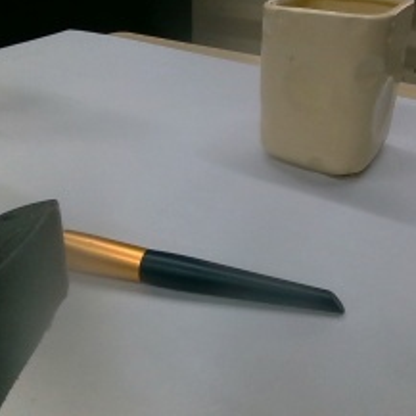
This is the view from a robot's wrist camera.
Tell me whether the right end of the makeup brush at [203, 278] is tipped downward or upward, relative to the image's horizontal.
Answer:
down
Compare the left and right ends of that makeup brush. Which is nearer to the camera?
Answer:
right
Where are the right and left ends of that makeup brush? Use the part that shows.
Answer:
[344, 306] and [60, 248]
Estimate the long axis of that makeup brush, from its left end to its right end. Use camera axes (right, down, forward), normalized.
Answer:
(0.97, 0.17, -0.19)
